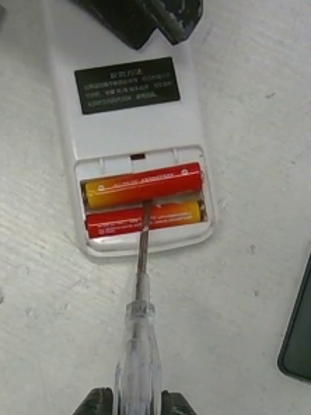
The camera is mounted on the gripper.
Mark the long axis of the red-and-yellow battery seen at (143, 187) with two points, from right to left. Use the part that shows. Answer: (202, 175) and (84, 199)
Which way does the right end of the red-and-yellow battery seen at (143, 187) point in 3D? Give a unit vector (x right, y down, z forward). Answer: x=0.98, y=-0.20, z=0.06
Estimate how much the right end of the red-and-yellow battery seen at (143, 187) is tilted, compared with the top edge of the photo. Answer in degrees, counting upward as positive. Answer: 12
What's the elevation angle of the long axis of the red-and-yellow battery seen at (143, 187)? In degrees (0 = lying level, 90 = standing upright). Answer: 6°
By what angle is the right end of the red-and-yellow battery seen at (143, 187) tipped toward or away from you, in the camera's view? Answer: Away by 3°
